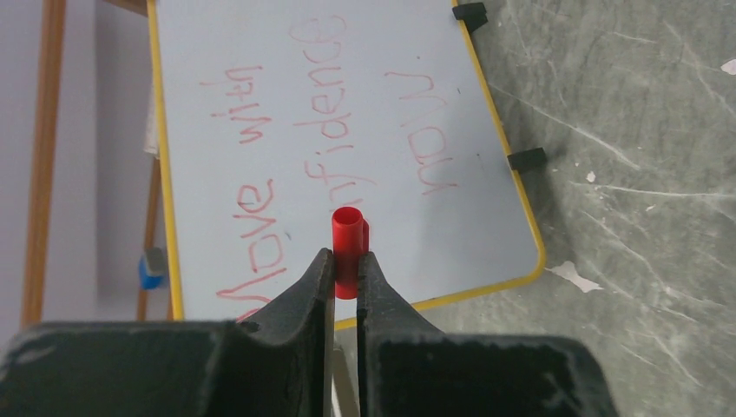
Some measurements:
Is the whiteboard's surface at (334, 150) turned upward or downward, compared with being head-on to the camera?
Up
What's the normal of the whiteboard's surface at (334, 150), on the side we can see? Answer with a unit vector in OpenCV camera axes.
x=0.13, y=-0.29, z=-0.95
